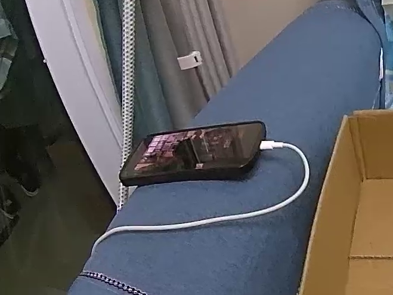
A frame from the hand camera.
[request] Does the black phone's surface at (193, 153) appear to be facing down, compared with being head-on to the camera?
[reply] No.
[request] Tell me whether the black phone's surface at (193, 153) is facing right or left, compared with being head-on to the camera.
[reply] Left.
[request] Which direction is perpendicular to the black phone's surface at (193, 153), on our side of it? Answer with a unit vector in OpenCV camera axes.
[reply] x=-0.35, y=-0.78, z=-0.52
